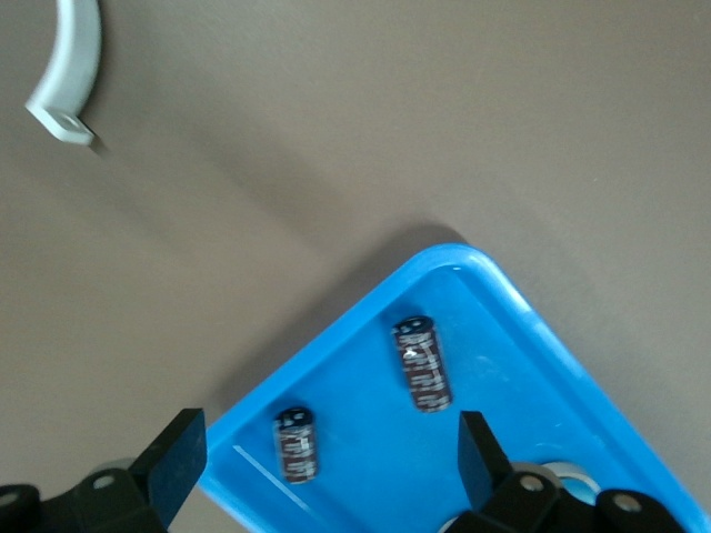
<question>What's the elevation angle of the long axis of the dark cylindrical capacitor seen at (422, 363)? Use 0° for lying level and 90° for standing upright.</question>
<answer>1°</answer>
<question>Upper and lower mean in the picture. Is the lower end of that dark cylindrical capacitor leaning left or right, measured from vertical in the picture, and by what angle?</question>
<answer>right by 13°</answer>
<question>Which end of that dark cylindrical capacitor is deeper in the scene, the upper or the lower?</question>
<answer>the lower end</answer>
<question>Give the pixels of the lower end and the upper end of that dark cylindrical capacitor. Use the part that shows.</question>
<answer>(434, 411) and (411, 317)</answer>
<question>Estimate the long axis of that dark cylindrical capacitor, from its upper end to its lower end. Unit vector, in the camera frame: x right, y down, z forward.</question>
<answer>[0.25, 0.94, 0.23]</answer>
